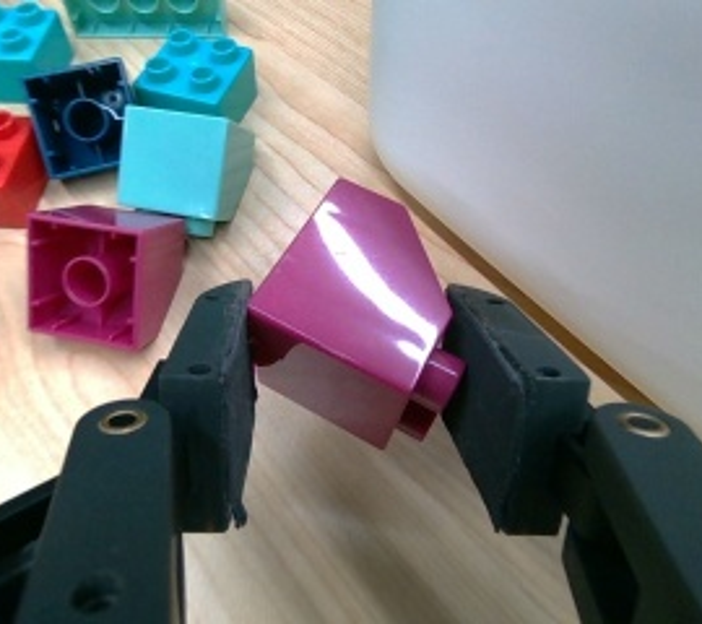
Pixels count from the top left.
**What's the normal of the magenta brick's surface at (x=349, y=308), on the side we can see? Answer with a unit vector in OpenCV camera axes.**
(0.11, -0.59, -0.80)

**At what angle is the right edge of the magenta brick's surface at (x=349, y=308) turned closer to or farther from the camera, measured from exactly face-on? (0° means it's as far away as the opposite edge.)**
8° farther

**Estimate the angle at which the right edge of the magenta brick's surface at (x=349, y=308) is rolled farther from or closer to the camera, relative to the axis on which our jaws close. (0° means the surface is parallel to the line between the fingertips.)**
2° farther

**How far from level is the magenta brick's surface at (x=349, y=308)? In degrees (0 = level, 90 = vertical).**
6°

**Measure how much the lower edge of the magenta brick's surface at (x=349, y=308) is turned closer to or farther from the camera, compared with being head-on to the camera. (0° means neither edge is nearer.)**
37° closer

